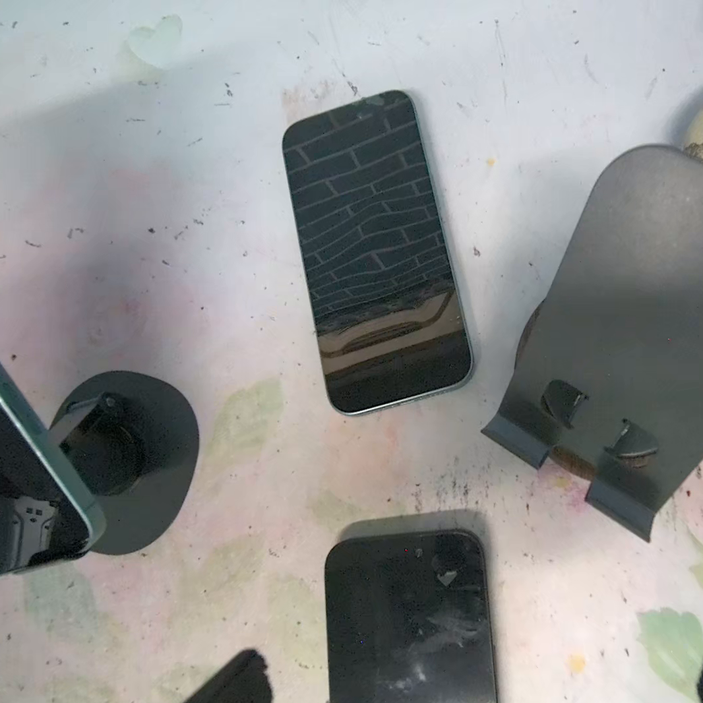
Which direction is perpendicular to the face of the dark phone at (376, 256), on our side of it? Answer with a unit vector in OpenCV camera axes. (-0.35, -0.25, -0.90)
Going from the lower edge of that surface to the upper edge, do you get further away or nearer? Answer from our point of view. further away
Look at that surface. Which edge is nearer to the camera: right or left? right
